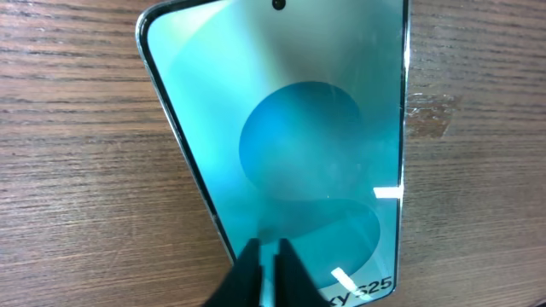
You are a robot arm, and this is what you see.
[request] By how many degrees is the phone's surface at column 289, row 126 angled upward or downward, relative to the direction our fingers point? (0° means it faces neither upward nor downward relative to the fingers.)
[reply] down by 2°
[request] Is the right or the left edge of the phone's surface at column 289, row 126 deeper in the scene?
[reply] right
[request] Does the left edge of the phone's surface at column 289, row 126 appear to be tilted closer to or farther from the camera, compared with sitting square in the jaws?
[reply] closer
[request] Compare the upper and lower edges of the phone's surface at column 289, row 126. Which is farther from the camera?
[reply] lower
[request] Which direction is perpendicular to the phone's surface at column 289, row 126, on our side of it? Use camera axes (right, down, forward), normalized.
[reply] (0.21, 0.47, -0.86)
